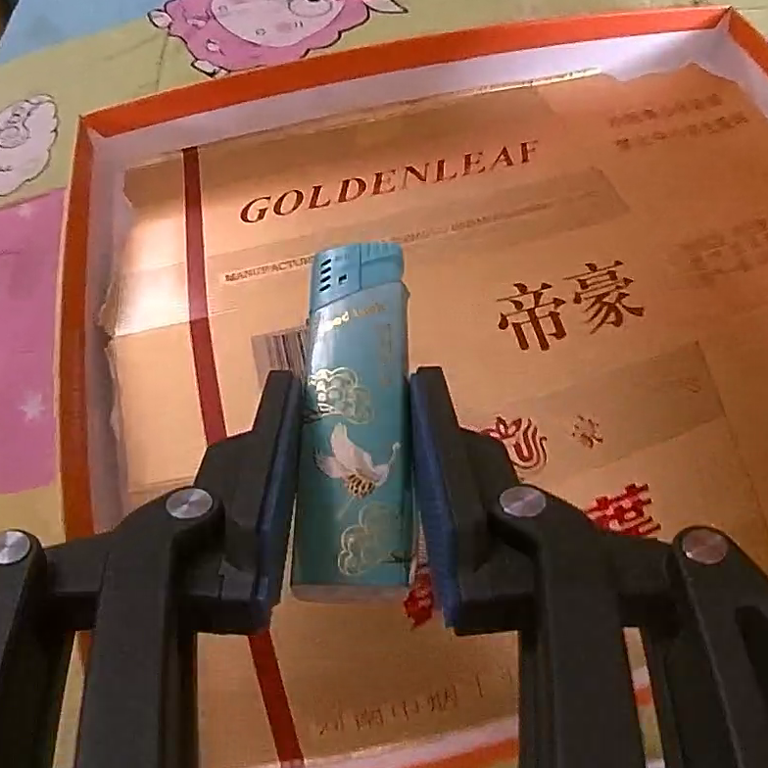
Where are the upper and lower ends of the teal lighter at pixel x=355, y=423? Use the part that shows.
x=357, y=242 and x=354, y=602
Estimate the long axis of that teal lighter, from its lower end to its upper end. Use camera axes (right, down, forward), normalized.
(-0.01, -0.93, 0.36)
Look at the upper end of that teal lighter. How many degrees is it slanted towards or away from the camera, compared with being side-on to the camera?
19 degrees away.
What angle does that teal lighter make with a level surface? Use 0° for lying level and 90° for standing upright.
3 degrees.
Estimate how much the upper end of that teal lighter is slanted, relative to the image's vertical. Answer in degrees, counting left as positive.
0
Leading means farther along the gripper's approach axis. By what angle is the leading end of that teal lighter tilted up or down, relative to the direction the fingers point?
39 degrees up.
